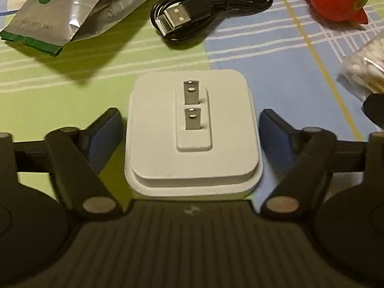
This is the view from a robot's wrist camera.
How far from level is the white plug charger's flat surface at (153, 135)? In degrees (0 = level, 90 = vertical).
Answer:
4 degrees
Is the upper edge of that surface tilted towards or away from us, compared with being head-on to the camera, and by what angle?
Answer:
24 degrees away from us
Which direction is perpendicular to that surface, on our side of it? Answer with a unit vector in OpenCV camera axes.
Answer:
x=-0.01, y=-0.38, z=-0.92
